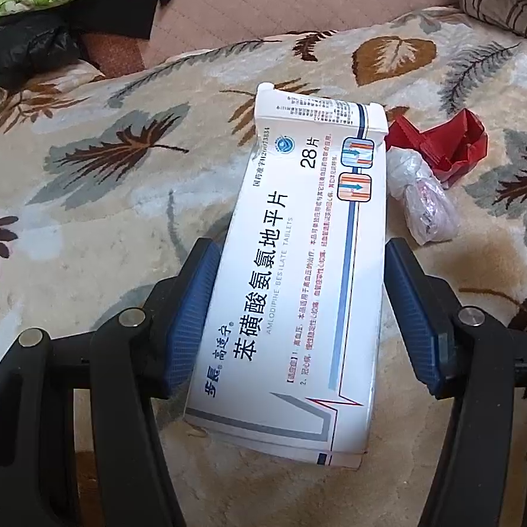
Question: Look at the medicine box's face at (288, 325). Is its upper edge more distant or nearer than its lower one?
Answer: more distant

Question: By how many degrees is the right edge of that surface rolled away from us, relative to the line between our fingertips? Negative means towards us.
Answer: -1

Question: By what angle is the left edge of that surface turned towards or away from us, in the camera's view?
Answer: away by 2 deg

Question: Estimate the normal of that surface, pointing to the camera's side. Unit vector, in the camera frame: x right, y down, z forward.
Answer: x=-0.09, y=-0.37, z=-0.92

